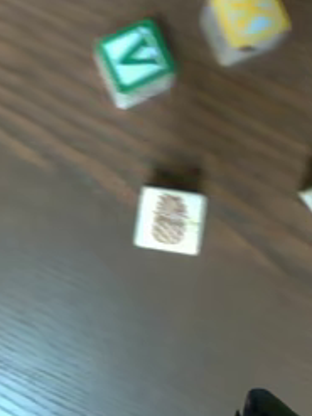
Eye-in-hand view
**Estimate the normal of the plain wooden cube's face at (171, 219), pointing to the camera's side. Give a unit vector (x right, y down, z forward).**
x=0.05, y=-0.05, z=-1.00

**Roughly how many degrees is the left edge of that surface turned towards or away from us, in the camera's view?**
4 deg towards

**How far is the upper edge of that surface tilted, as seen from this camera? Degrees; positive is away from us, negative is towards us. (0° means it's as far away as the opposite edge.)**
2

